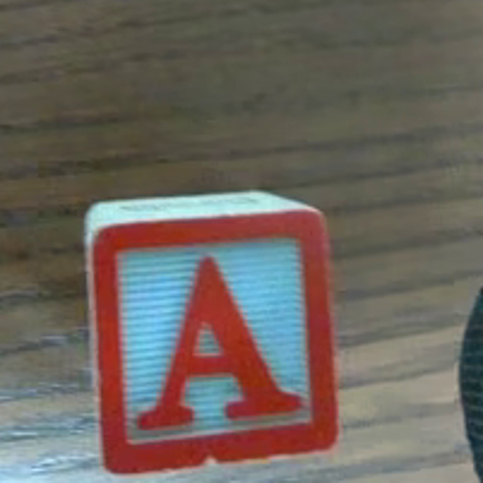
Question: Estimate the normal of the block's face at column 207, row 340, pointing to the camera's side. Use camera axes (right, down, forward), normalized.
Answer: (0.22, 0.09, -0.97)

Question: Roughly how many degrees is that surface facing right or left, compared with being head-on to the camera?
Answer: 10° right

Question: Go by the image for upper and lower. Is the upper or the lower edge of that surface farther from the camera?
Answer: The lower edge

